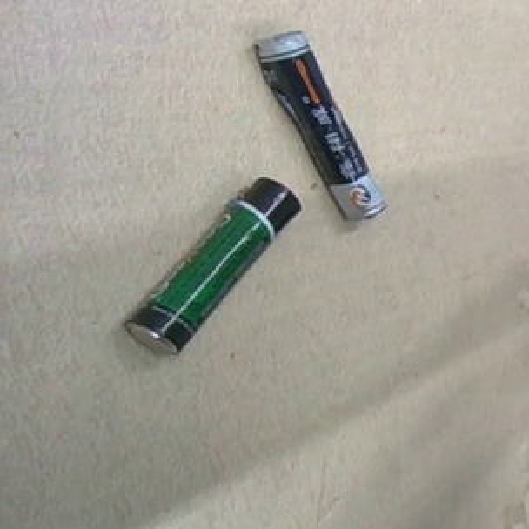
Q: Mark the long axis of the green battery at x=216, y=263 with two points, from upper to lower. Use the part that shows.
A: x=281, y=183 and x=148, y=347
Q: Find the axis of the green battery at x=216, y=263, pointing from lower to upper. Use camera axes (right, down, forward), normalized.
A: (0.51, -0.75, 0.42)
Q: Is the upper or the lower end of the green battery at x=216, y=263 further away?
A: upper
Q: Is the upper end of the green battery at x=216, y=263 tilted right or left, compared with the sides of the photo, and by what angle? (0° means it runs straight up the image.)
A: 39° right
